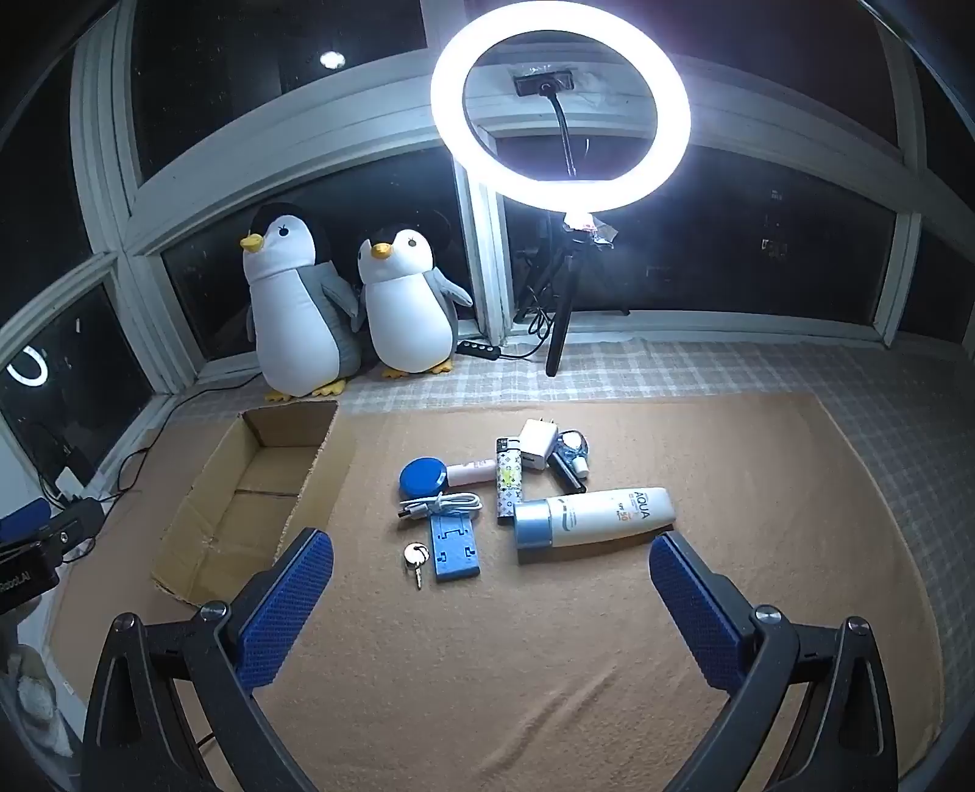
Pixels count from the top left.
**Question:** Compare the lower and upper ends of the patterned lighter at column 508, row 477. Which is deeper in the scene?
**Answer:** the upper end

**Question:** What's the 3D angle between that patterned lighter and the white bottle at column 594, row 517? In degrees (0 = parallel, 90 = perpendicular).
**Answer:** 82 degrees

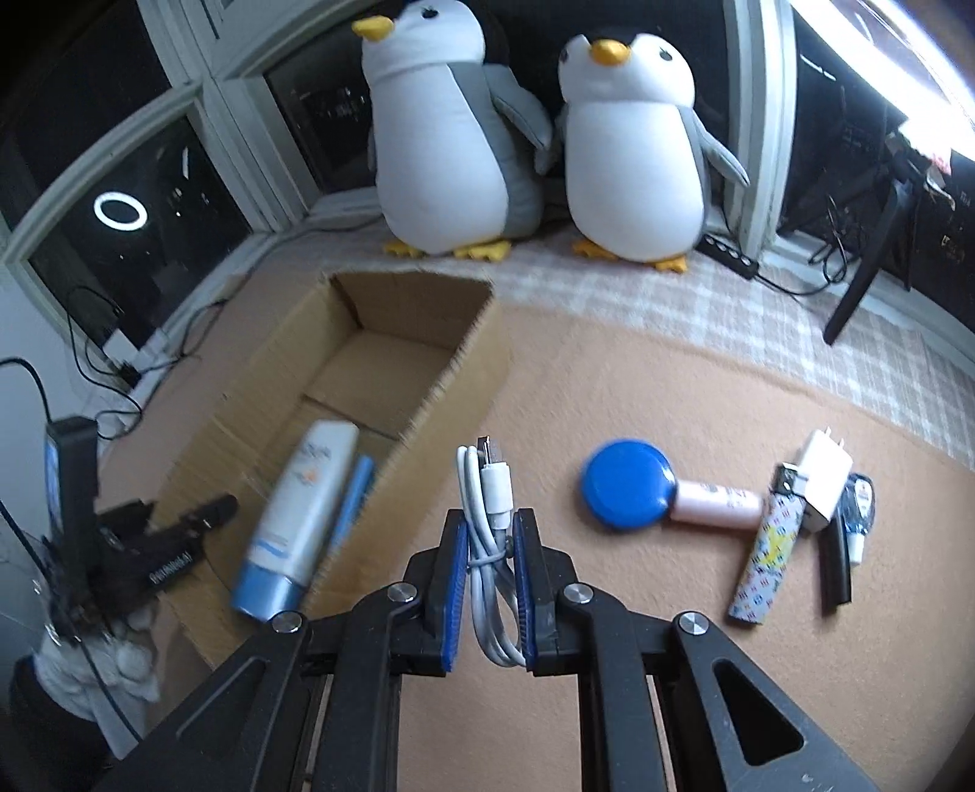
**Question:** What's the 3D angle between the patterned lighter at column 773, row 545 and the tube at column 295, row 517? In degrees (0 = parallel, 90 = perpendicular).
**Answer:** 35 degrees

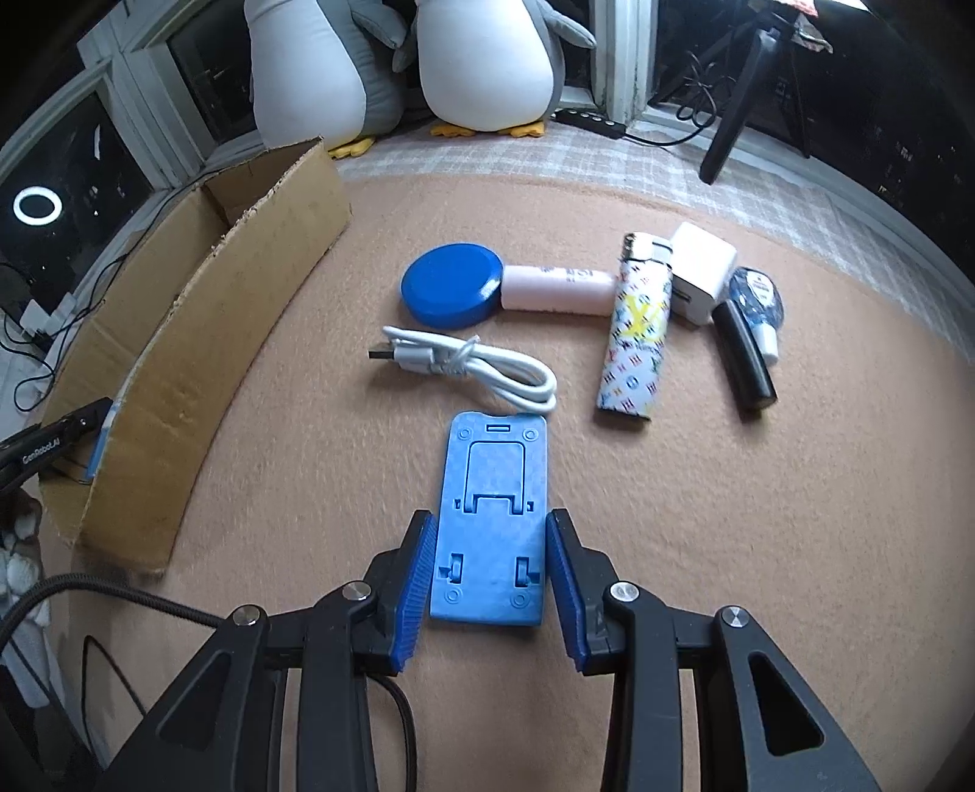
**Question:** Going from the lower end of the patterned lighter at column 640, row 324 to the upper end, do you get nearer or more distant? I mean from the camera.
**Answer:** more distant

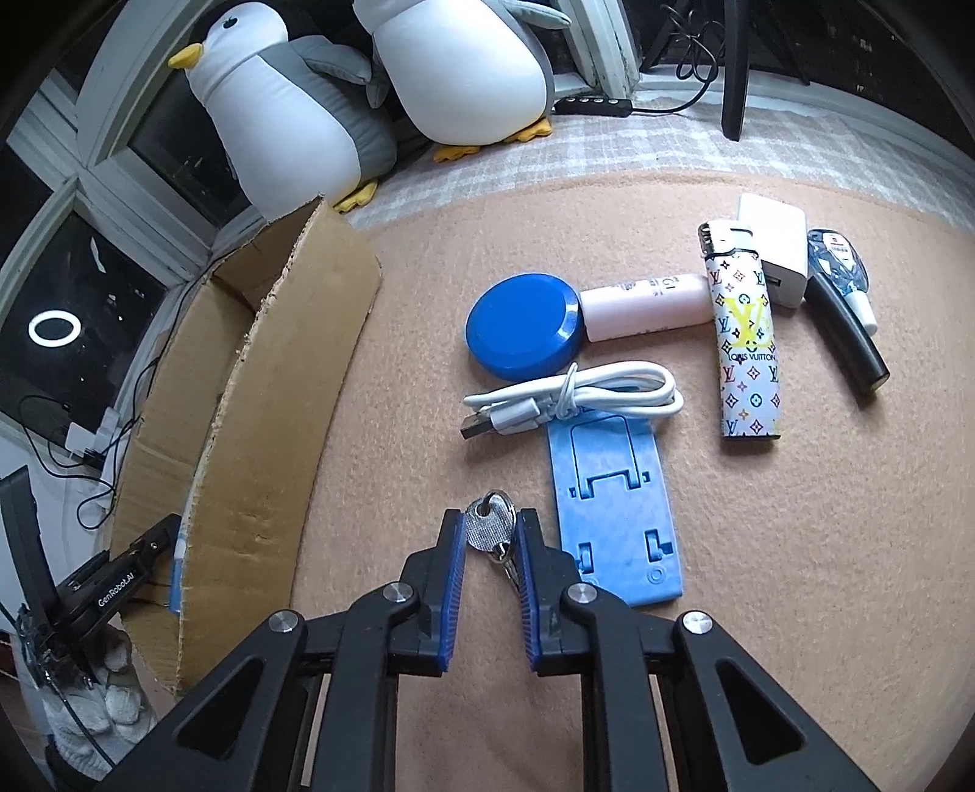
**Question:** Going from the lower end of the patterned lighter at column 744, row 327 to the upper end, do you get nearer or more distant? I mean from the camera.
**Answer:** more distant

